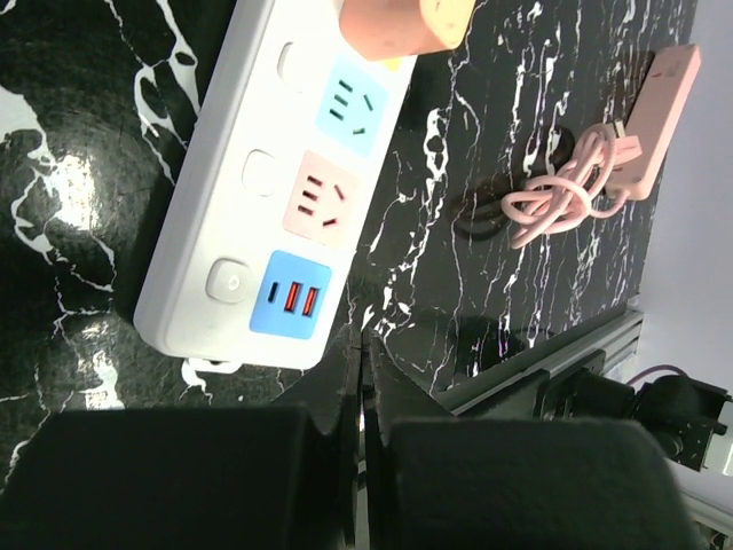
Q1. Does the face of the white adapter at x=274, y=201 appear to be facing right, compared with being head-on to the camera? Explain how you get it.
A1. Normal (right, down, forward): [0.69, 0.20, -0.69]
Result: yes

